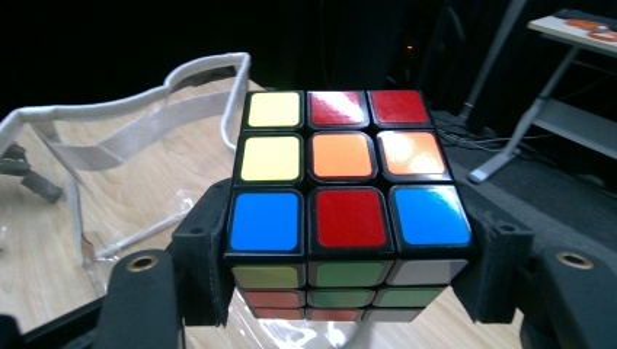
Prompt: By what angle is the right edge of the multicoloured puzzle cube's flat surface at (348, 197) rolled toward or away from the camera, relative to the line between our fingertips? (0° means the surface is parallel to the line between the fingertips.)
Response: Toward by 1°.

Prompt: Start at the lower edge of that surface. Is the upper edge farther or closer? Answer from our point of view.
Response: Farther.

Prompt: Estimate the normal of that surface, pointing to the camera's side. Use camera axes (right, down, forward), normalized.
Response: (0.00, -0.57, -0.82)

